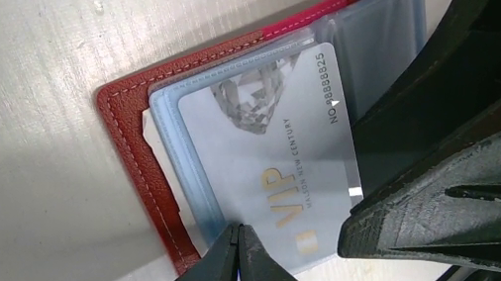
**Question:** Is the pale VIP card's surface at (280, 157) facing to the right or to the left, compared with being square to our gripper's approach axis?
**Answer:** to the right

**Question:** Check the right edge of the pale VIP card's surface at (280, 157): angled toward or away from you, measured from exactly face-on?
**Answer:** away from me

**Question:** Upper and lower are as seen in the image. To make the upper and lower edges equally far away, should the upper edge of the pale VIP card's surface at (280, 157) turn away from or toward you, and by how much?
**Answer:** turn it 14 degrees away from me

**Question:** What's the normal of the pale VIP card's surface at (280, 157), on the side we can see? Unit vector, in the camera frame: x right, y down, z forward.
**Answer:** (0.32, 0.18, -0.93)

